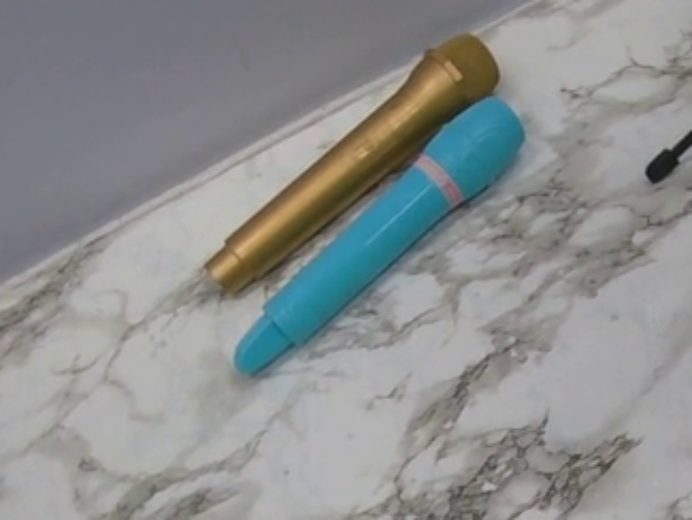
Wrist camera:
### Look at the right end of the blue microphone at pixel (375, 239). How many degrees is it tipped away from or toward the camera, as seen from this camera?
Away by 6°

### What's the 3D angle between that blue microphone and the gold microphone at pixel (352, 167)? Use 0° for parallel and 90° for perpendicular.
3°

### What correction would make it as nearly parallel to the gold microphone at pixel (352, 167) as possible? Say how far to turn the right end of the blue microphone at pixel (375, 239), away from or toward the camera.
Turn it toward the camera by 3°

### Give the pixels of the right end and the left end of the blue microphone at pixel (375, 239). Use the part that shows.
(515, 113) and (236, 366)

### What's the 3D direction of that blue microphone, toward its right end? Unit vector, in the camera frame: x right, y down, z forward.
x=0.74, y=-0.68, z=0.06

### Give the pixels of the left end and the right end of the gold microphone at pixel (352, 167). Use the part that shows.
(218, 283) and (488, 50)

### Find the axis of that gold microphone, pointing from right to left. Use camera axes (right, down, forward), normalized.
x=-0.75, y=0.66, z=-0.01

